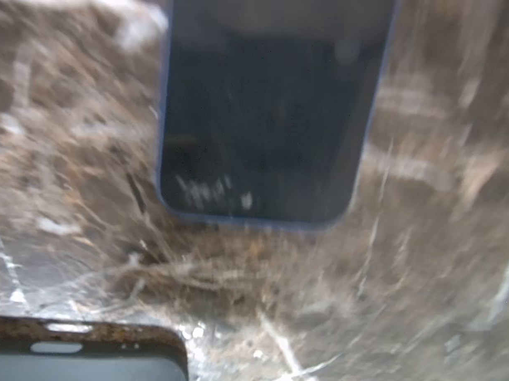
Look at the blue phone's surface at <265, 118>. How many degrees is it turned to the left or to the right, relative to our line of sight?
16° to the right
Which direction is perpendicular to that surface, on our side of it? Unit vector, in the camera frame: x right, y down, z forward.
(0.25, 0.06, -0.97)
